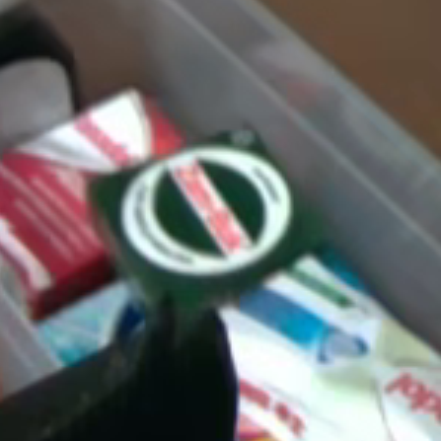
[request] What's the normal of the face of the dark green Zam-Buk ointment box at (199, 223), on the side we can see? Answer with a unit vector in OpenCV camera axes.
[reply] x=0.00, y=-0.57, z=-0.82
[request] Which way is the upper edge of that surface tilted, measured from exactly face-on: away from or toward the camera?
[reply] Away.
